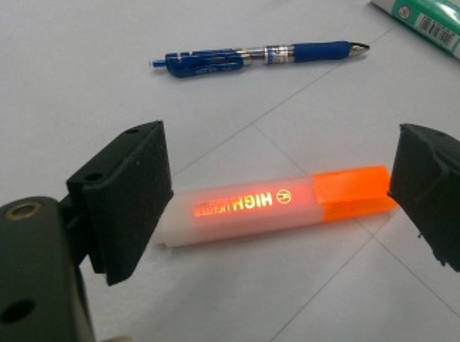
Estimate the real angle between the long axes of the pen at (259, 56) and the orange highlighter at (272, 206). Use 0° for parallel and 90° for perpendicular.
1 deg
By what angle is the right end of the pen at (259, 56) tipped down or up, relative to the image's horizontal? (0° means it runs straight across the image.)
5 deg up
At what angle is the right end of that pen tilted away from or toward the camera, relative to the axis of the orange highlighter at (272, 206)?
0 deg
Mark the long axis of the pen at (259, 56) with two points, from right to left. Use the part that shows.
(369, 46) and (151, 67)
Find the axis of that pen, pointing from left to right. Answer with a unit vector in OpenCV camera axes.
x=0.99, y=-0.13, z=0.00
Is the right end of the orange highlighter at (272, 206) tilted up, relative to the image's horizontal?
yes
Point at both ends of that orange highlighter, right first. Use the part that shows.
(391, 187) and (155, 224)
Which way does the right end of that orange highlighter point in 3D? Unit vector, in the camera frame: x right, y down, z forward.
x=0.99, y=-0.15, z=-0.01
